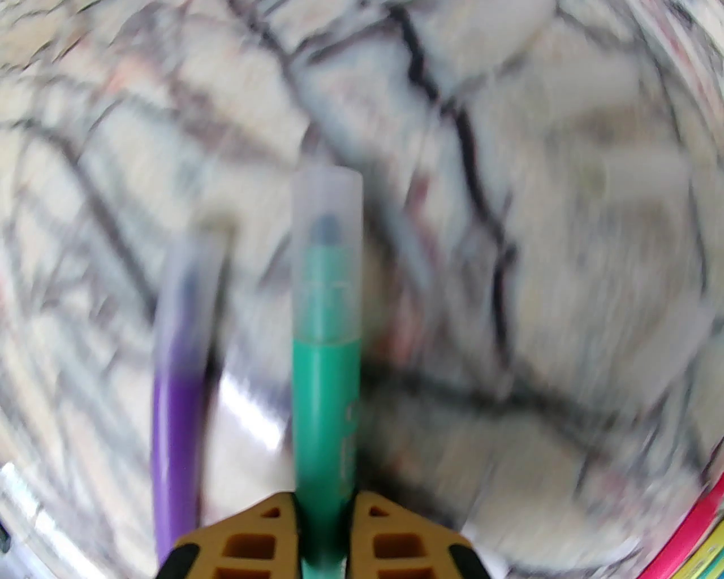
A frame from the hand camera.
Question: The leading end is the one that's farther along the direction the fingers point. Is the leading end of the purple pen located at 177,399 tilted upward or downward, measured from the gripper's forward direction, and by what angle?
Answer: 66° upward

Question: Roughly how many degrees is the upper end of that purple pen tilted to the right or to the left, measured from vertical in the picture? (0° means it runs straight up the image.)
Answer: 4° to the right

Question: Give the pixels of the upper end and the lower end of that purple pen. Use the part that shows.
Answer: 199,230 and 178,564

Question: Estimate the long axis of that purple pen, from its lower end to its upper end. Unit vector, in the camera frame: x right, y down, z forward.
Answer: (0.18, -0.98, -0.04)

